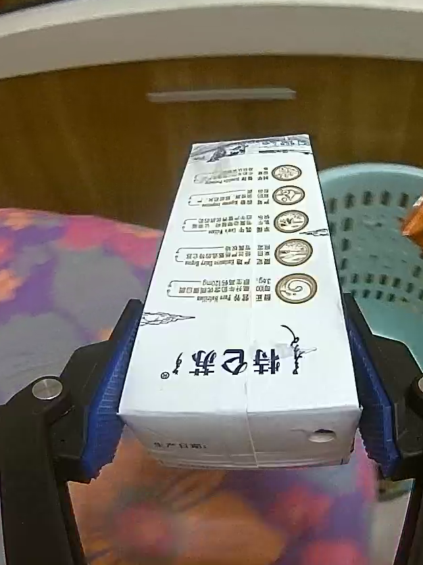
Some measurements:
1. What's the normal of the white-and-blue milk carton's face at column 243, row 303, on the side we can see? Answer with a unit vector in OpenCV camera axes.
(-0.16, -0.70, -0.70)
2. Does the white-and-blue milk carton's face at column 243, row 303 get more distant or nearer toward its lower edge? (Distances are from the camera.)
nearer
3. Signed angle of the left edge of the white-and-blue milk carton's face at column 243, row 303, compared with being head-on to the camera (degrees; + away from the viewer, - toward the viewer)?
8
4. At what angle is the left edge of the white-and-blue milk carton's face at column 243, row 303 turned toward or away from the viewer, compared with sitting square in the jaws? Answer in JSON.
{"direction": "away", "degrees": 7}
